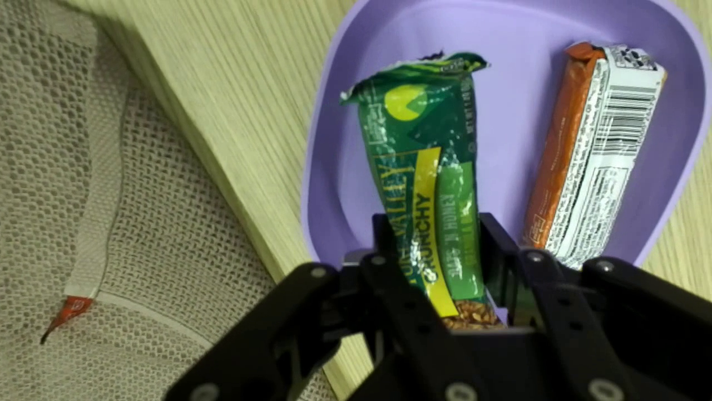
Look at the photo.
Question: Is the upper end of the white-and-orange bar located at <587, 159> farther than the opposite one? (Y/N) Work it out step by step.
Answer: Ends: upper <621, 44>; lower <556, 262>
Axis, lower to upper (right, down, forward): (0.09, -0.93, -0.35)
Result: N

